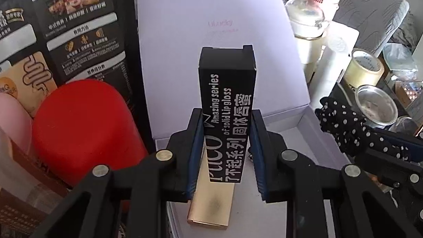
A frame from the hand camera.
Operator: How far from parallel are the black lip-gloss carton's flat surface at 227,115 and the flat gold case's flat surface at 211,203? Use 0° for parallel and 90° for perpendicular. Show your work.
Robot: Normal (right, down, forward): x=-0.10, y=0.74, z=-0.66
Other normal: x=0.03, y=-0.59, z=-0.81
Result: 84°
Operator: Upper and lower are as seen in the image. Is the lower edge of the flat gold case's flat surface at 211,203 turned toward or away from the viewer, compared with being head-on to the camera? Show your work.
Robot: Normal (right, down, forward): x=0.03, y=-0.59, z=-0.81
Result: toward the viewer
